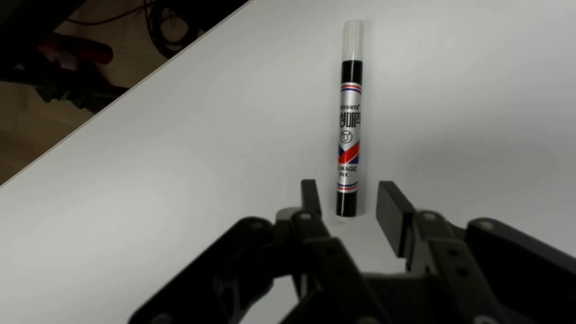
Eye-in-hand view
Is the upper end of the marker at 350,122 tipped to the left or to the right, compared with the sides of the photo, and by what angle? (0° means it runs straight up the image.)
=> to the right by 3 degrees
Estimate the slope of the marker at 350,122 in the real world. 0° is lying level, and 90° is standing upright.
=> 0 degrees
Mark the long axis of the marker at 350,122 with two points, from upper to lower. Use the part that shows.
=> 354,20 and 345,217
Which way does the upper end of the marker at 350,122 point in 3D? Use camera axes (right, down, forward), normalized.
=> (0.03, -0.99, -0.10)
